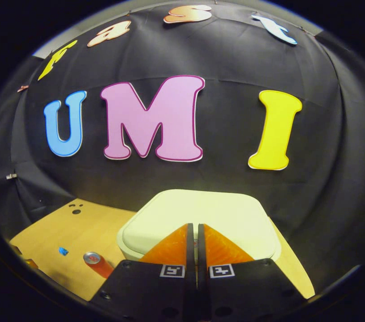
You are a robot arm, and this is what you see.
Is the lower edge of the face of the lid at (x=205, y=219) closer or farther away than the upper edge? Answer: Closer
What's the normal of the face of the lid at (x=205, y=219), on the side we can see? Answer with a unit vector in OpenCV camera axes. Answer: (0.02, -0.98, -0.21)
